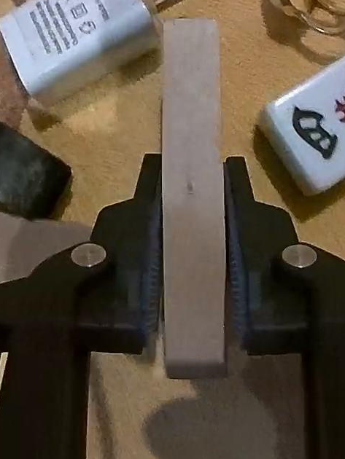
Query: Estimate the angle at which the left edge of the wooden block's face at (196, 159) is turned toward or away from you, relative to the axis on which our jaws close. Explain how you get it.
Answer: Normal (right, down, forward): [-0.04, 0.05, -1.00]
Line between the fingertips: [1.00, 0.01, -0.05]
Result: 1° toward me
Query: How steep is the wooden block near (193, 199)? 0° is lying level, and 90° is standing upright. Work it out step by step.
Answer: Ends: lower (193, 377); upper (193, 19)
Axis, upper to lower (right, down, forward): [0.00, 1.00, 0.07]
Up: [-0.06, 0.00, -1.00]
Result: 4°
